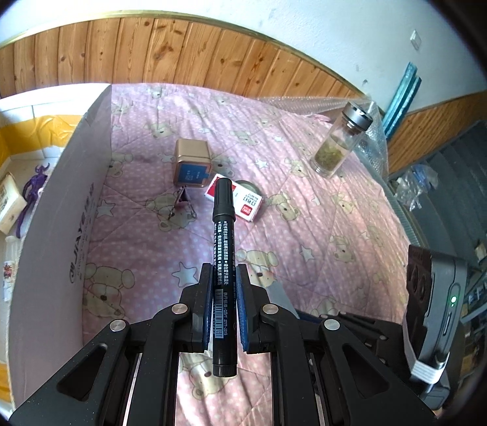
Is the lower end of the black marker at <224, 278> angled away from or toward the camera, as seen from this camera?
toward
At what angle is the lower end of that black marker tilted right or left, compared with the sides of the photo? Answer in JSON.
{"direction": "right", "degrees": 1}
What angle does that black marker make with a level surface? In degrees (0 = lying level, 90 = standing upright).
6 degrees
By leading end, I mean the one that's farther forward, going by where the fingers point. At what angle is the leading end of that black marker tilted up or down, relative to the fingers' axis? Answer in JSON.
{"direction": "up", "degrees": 45}
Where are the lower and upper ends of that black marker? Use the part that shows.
<225, 377> and <223, 178>
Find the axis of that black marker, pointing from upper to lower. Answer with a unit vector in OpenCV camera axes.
(0.06, 0.86, -0.51)
